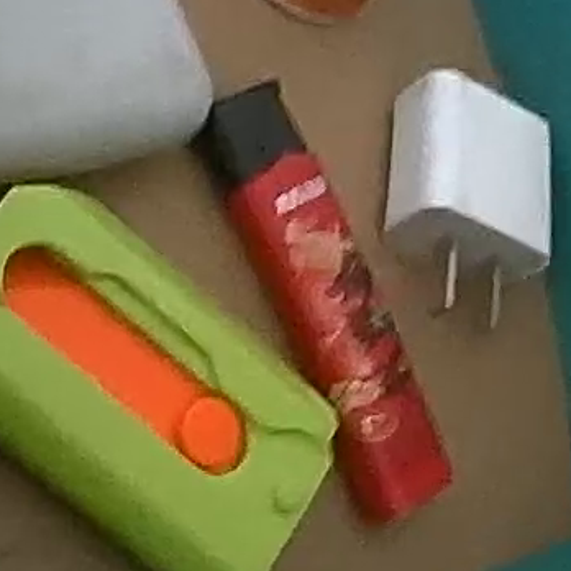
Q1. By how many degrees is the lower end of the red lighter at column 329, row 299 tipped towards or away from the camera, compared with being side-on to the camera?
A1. Away by 4 degrees.

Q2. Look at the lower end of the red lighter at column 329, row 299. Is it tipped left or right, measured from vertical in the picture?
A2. Right.

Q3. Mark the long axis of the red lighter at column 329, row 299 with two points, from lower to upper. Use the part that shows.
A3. column 419, row 507 and column 224, row 96

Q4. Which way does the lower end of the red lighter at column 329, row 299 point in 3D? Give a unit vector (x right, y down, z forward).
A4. [0.46, 0.89, 0.03]

